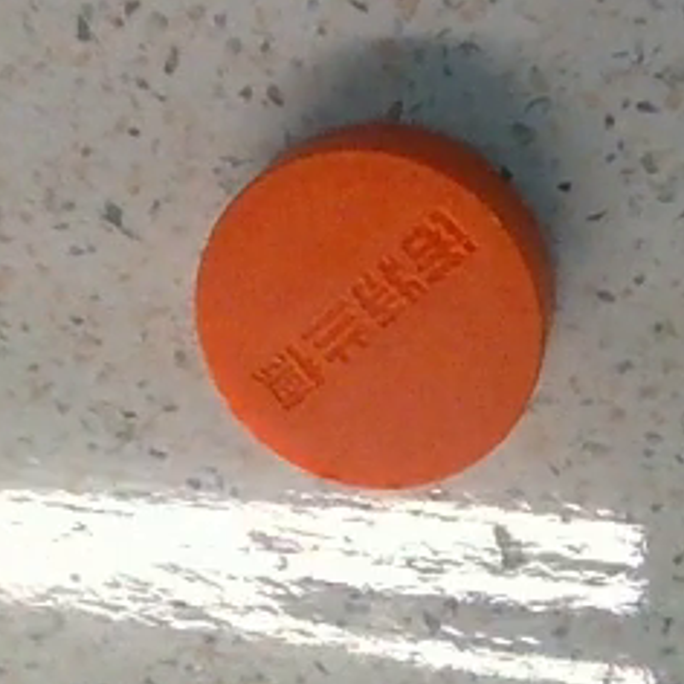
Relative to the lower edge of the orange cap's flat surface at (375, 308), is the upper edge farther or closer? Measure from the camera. closer
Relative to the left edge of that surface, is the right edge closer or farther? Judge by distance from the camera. closer
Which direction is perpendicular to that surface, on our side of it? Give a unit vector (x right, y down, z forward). x=-0.23, y=0.35, z=-0.91
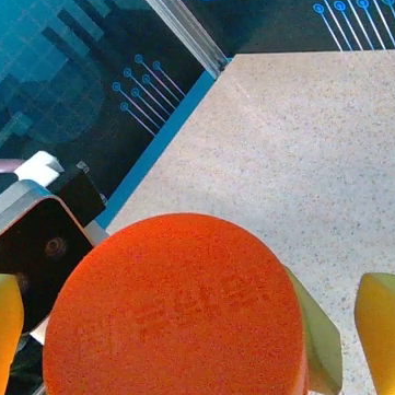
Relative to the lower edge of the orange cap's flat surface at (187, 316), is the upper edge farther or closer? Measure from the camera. farther
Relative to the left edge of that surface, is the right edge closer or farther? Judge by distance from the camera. closer
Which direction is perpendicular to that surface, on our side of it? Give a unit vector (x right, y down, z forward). x=-0.15, y=-0.62, z=-0.77
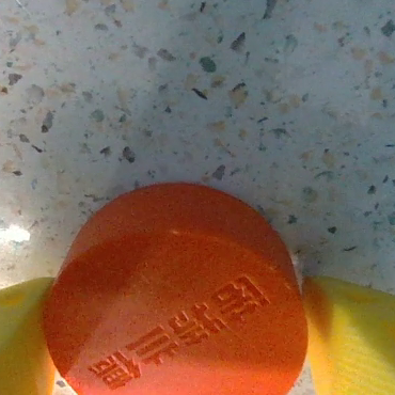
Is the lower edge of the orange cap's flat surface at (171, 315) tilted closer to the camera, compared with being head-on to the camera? nope
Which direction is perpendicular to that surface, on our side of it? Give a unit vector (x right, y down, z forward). x=0.01, y=0.46, z=-0.89
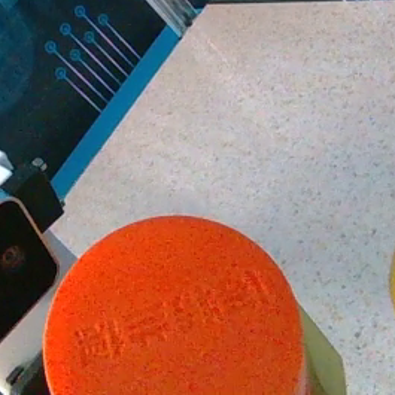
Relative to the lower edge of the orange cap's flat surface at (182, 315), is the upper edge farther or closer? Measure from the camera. farther
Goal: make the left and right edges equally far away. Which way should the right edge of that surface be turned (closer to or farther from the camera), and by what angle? turn it 7° farther from the camera
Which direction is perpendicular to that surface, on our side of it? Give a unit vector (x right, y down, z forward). x=-0.09, y=-0.62, z=-0.78
